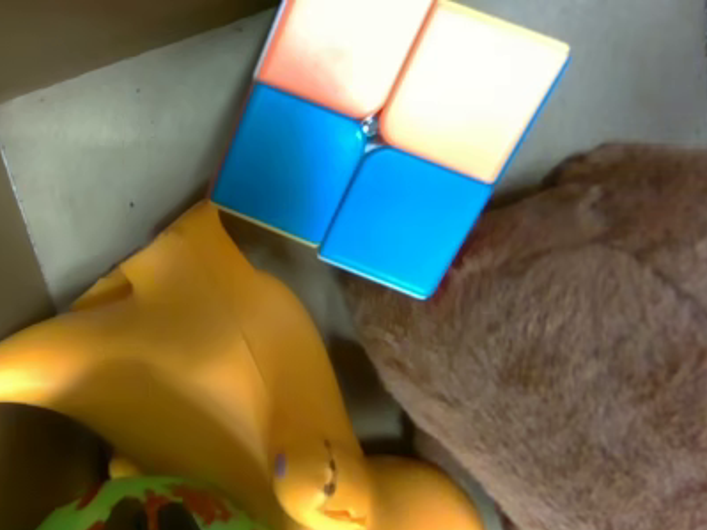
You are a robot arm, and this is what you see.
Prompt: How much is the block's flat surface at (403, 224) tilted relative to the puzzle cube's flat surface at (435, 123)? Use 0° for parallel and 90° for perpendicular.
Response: 2°.

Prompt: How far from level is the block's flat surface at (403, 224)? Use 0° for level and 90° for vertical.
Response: 5°.

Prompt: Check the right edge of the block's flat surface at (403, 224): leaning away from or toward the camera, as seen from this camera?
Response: Away.

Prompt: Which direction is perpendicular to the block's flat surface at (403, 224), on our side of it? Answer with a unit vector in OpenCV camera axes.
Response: x=0.13, y=0.14, z=-0.98

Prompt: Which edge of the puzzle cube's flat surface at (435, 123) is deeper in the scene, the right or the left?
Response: The right edge.

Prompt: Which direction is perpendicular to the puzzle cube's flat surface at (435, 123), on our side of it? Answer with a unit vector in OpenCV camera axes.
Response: x=0.16, y=0.15, z=-0.98

